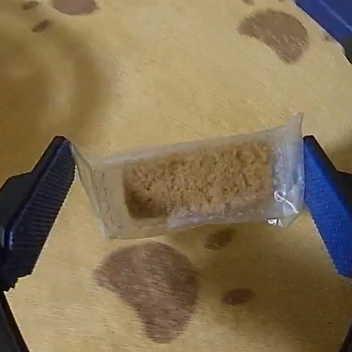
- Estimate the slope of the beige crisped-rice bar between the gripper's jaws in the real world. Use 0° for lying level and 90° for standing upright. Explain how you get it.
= Ends: right 276,173; left 123,192
Axis, left to right (right, down, forward): x=0.99, y=-0.11, z=-0.01
Up: x=-0.05, y=-0.34, z=-0.94
Result: 0°
